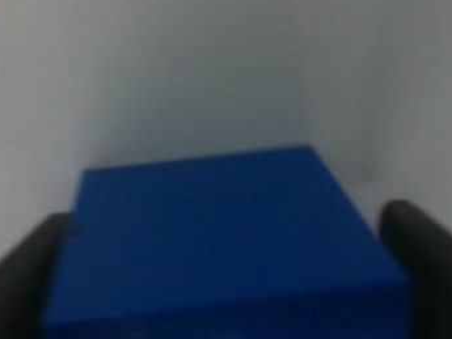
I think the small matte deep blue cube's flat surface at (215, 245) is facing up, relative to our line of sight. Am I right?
Yes.
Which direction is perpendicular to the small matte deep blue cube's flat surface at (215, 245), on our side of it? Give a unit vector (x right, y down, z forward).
[0.02, -0.89, -0.46]
